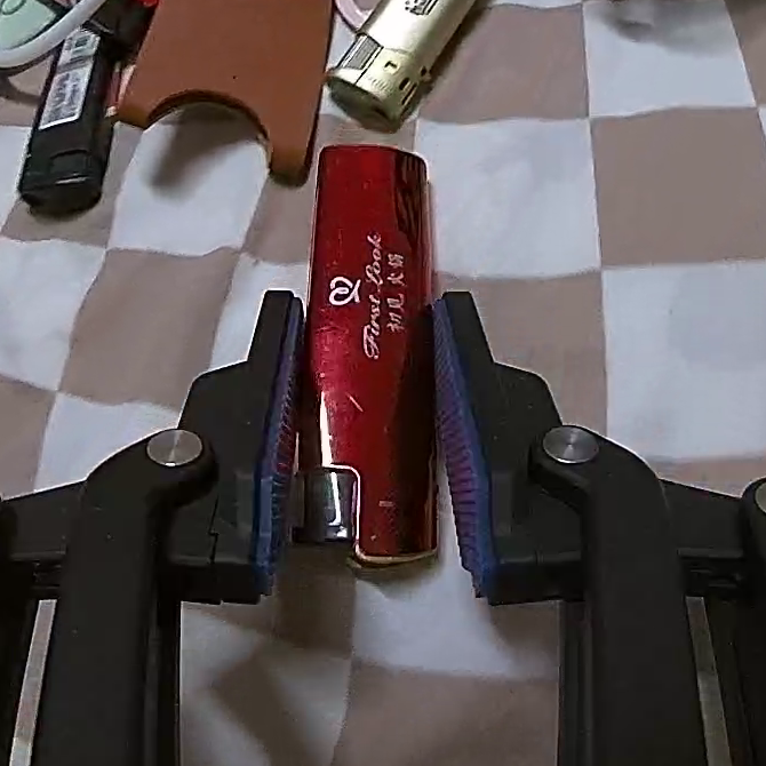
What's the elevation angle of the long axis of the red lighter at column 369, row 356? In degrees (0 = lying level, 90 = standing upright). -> 5 degrees
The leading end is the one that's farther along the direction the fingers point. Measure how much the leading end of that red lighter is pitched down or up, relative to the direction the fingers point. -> up by 42 degrees
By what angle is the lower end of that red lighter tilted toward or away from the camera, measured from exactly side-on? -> toward by 16 degrees
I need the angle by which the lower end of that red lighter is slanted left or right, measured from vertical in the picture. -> left by 2 degrees
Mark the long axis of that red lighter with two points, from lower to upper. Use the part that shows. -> column 363, row 565 and column 375, row 146
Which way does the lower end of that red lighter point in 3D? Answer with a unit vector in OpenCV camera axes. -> (-0.02, 0.98, -0.22)
